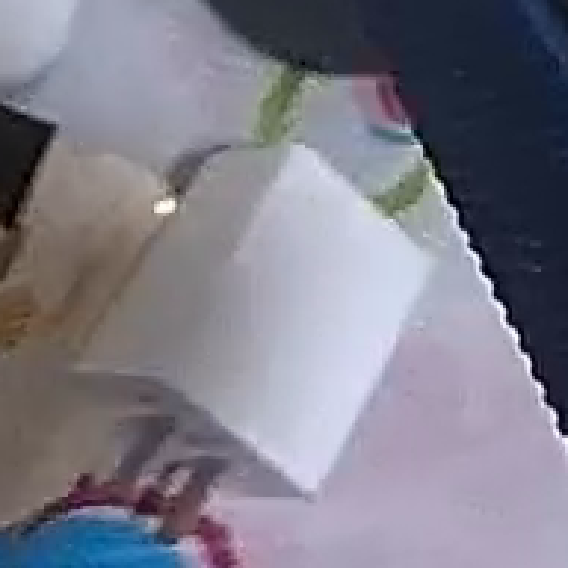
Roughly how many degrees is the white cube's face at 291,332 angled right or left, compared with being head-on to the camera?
41° right

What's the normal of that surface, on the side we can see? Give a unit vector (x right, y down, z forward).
(0.66, -0.01, -0.75)

